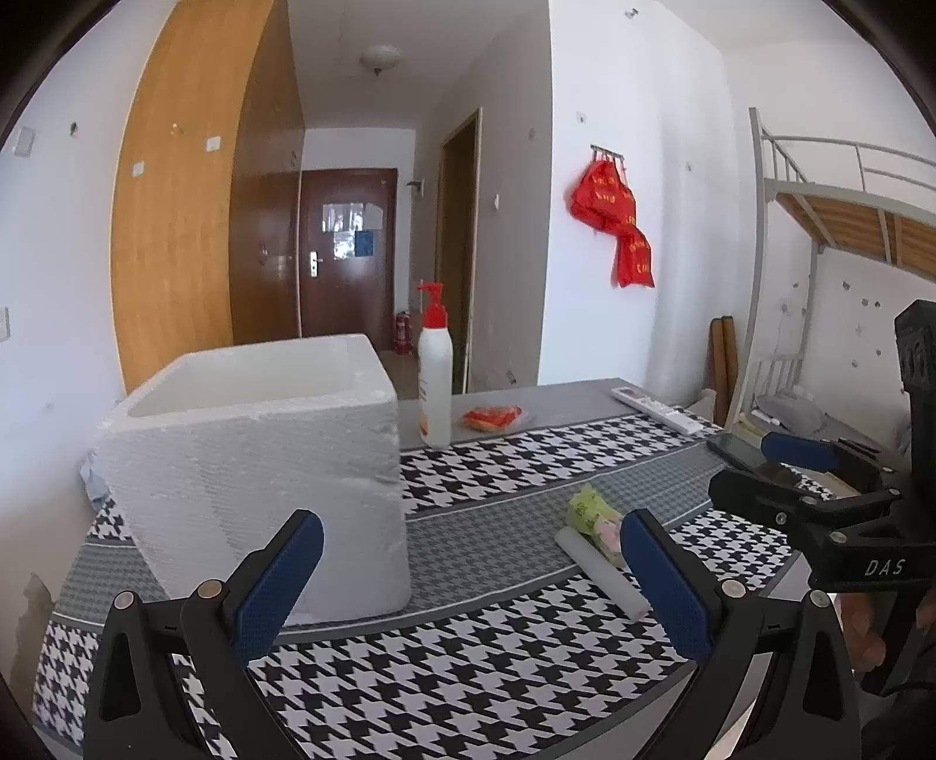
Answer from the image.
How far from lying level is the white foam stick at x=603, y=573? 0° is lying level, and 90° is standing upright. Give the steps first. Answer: Ends: lower x=644, y=616; upper x=562, y=528
Axis, upper to lower (right, down, forward): [0.39, 0.32, -0.86]
Up: [0.03, -0.95, -0.32]
Result: 1°.
